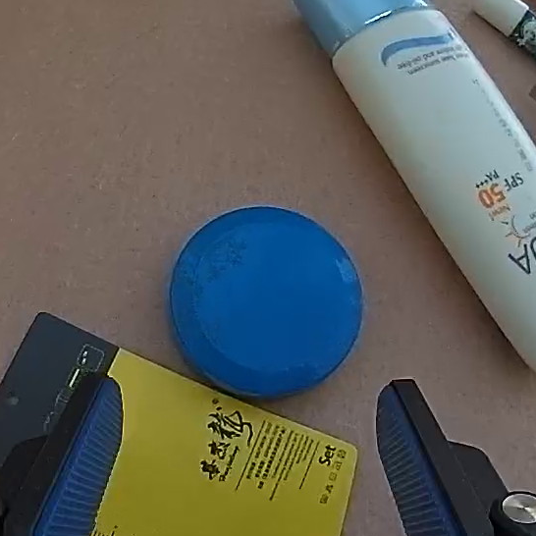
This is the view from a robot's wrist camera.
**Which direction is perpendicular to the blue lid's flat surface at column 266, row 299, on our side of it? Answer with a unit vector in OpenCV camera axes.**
[0.18, -0.29, -0.94]

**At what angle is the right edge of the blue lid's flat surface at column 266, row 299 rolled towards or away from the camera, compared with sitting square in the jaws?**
away by 8 deg

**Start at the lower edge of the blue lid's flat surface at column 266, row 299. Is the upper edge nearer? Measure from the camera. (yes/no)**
no

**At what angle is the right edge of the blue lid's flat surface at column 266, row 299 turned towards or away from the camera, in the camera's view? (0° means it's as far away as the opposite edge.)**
away by 11 deg

